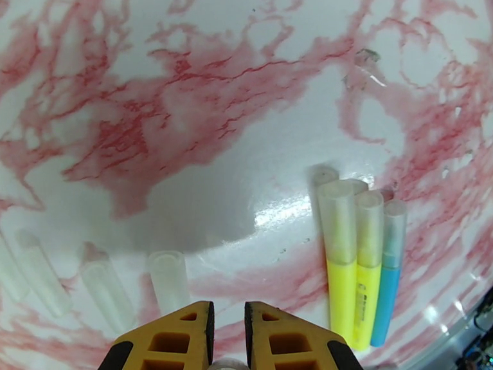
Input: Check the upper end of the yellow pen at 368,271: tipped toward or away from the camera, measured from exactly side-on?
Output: Toward
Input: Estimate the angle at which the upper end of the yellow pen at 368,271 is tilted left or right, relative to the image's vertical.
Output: Right by 3°
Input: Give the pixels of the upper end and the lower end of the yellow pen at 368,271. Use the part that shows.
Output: 368,191 and 359,350
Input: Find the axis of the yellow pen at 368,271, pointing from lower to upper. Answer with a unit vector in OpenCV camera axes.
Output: (-0.27, -0.87, -0.42)
